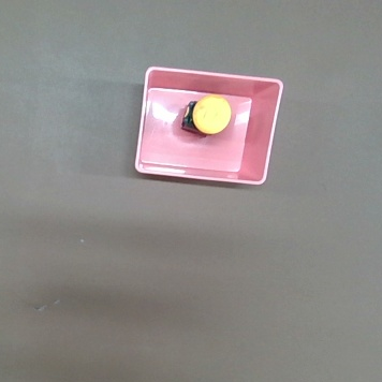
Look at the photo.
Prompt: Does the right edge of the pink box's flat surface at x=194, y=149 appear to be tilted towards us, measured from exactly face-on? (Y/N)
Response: N

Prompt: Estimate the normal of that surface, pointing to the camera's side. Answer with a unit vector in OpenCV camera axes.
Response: x=0.19, y=0.10, z=-0.98

